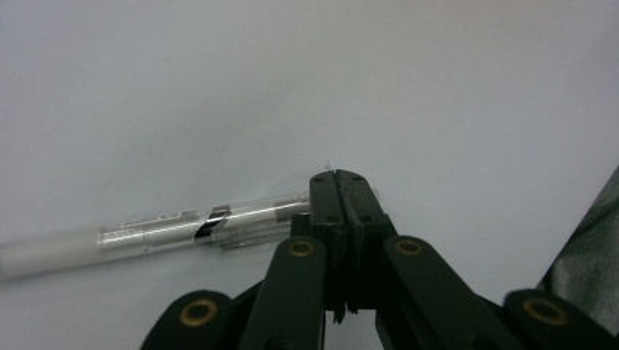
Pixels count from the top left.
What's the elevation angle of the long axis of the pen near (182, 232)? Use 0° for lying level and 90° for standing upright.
1°

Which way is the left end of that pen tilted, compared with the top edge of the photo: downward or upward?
Down

